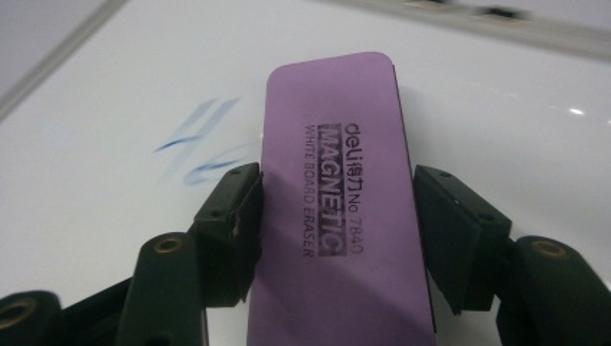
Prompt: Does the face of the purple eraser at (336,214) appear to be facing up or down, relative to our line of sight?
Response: up

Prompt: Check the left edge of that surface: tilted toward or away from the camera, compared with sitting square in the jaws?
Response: away from the camera

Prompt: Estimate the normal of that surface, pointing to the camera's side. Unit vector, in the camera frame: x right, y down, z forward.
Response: x=-0.19, y=-0.39, z=-0.90

